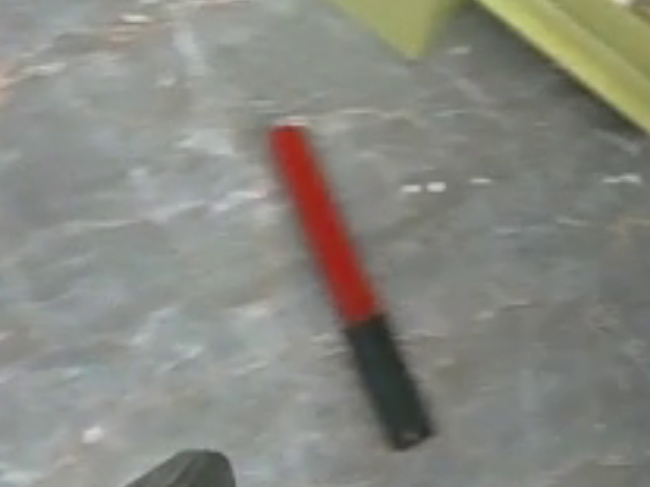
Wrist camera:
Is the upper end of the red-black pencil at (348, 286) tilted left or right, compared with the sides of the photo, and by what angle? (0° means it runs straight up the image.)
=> left by 23 degrees
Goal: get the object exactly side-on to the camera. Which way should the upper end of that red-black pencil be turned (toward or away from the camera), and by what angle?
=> turn it toward the camera by 12 degrees
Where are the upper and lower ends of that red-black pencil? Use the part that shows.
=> (280, 124) and (415, 444)
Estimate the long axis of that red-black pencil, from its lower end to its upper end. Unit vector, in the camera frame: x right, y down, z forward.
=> [-0.37, -0.90, 0.23]
